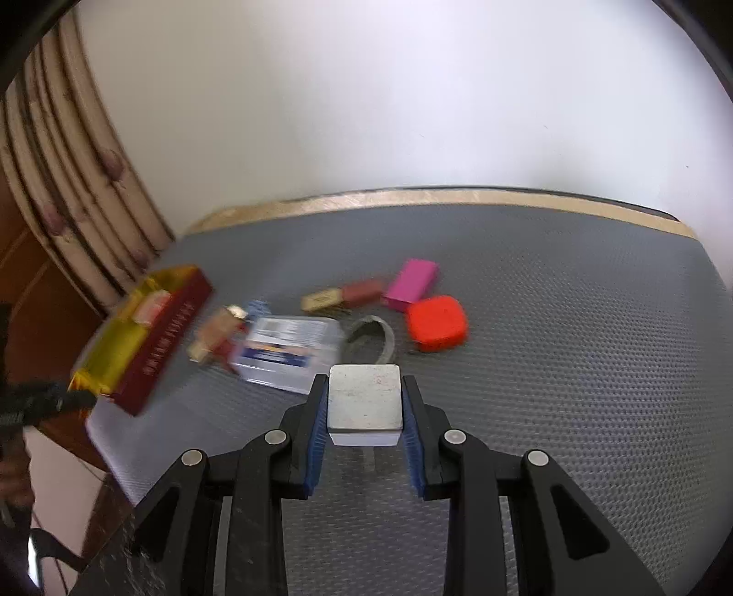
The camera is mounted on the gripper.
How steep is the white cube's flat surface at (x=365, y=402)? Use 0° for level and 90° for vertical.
11 deg
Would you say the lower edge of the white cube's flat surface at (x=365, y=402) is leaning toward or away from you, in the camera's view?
toward me
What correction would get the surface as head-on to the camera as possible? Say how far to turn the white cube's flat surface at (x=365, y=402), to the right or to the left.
turn it 6 deg to the right
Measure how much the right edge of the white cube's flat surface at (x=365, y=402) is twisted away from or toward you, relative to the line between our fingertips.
6 deg toward me
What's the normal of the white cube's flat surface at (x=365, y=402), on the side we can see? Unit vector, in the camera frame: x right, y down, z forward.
x=-0.09, y=-0.64, z=-0.76
